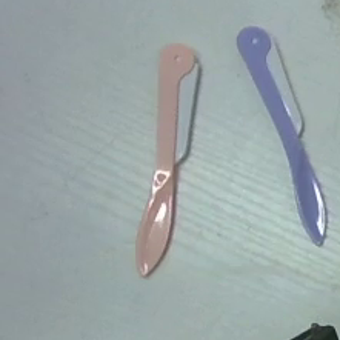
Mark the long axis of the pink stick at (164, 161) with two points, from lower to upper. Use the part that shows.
(154, 277) and (175, 43)
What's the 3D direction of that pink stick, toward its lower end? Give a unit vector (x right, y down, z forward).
[-0.11, 0.98, -0.17]
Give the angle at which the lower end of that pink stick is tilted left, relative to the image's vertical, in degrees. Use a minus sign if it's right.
5
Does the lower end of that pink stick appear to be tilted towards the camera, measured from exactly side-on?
yes
